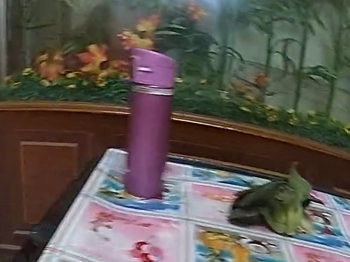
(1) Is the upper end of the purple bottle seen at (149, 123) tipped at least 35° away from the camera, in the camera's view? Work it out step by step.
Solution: Ends: upper (157, 50); lower (141, 197)
Axis, lower to upper (right, down, forward): (0.15, -0.96, -0.23)
Result: no
